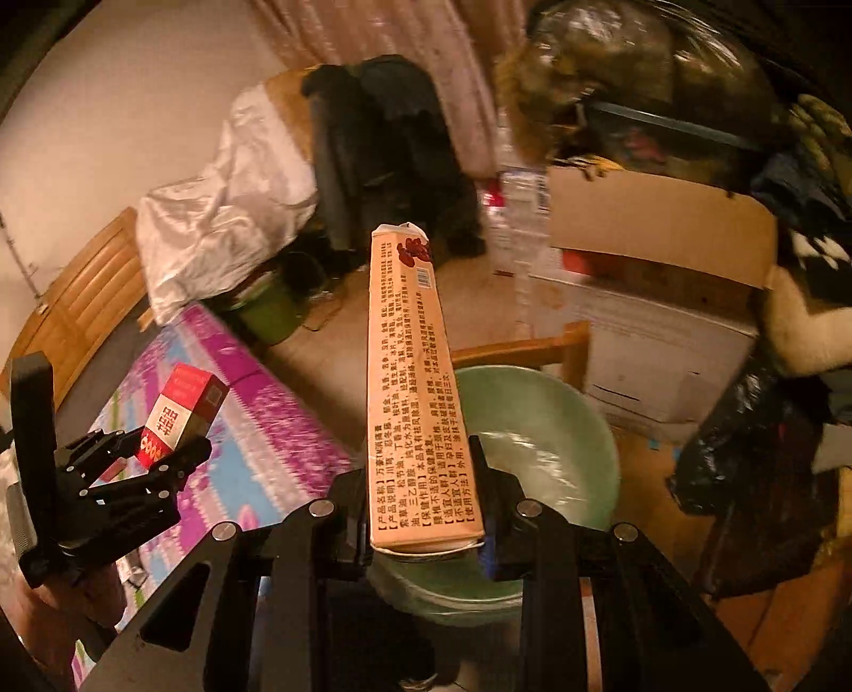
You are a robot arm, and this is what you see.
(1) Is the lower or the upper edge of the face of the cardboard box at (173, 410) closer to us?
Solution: Lower.
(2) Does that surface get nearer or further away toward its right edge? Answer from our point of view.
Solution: Nearer.
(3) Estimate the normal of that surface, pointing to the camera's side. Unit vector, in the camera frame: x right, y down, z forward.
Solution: [-0.15, -0.55, -0.82]
